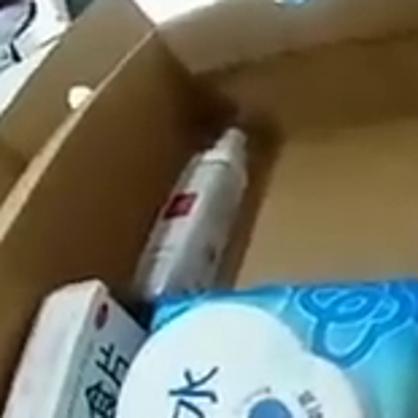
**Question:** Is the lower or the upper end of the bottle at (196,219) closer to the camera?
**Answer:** The lower end

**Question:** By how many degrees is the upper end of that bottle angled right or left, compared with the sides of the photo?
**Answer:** 26° right

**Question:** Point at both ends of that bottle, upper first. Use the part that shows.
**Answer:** (243,132) and (155,309)

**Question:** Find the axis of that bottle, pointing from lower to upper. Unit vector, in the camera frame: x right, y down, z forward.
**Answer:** x=0.34, y=-0.69, z=0.63

